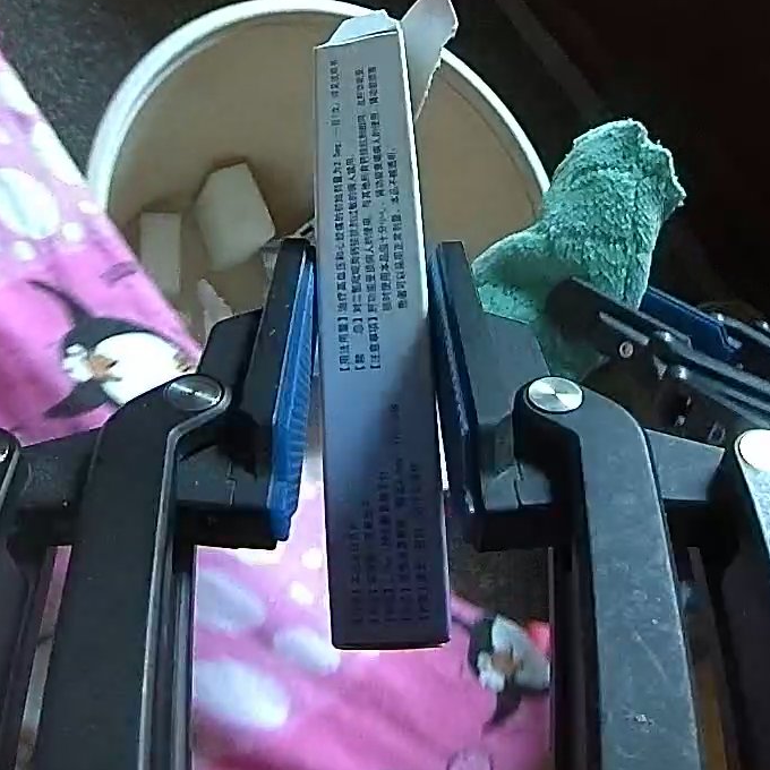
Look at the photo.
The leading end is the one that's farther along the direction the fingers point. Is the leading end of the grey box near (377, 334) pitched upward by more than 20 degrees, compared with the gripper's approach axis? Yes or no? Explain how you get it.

Ends: upper (363, 12); lower (390, 650)
Axis, lower to upper (right, down, forward): x=-0.04, y=-0.99, z=0.16
Fingers: x=-0.03, y=-0.62, z=0.78
Result: yes

